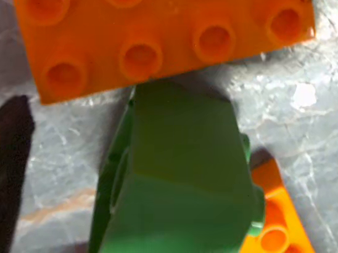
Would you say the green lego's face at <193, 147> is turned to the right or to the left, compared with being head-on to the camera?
Right
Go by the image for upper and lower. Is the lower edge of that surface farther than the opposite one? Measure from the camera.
Nope
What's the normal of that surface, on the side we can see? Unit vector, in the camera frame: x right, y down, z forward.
[0.30, -0.72, -0.63]
